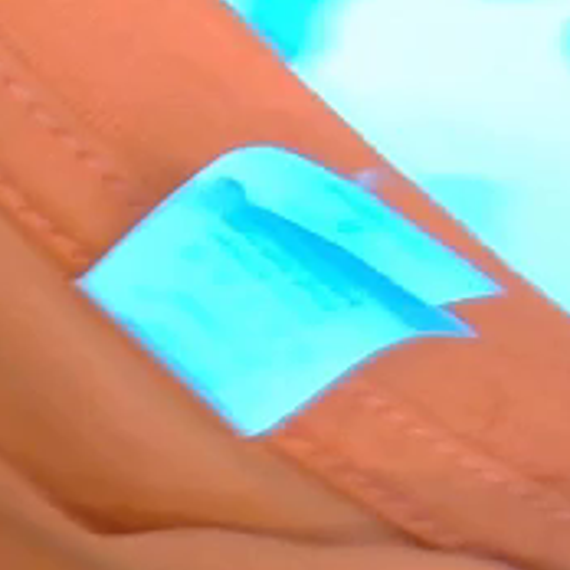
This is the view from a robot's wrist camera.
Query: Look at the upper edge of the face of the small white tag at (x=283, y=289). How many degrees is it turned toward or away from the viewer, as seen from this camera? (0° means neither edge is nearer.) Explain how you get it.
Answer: Normal (right, down, forward): (0.45, 0.00, -0.89)
Result: 0°
